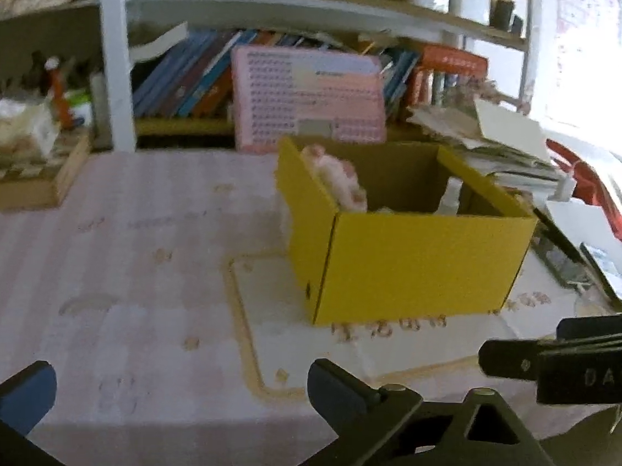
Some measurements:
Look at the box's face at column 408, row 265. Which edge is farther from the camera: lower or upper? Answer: the lower edge
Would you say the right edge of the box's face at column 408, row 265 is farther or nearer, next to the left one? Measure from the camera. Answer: farther
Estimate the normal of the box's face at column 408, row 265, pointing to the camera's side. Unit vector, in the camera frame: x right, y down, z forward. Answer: (0.25, 0.52, -0.82)
